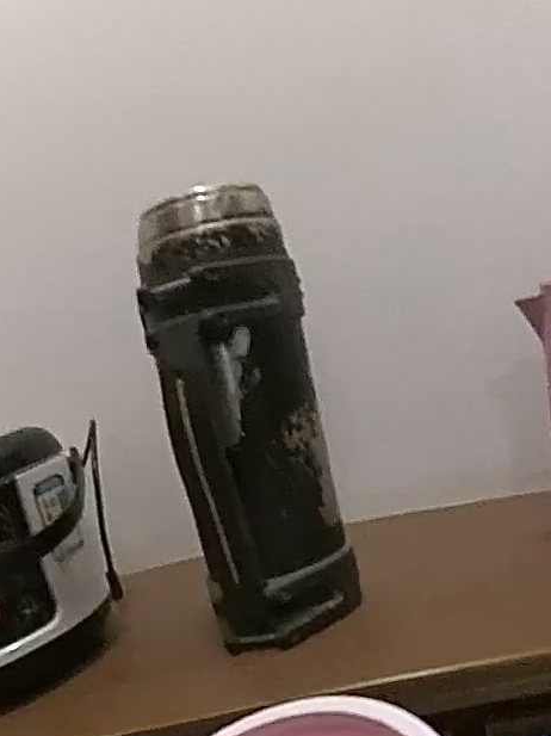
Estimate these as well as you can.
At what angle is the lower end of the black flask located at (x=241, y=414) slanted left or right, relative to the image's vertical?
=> right by 13 degrees
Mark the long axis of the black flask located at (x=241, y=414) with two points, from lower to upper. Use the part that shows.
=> (x=297, y=644) and (x=193, y=187)
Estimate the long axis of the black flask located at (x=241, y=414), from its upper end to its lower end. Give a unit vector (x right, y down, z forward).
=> (0.22, 0.98, -0.02)
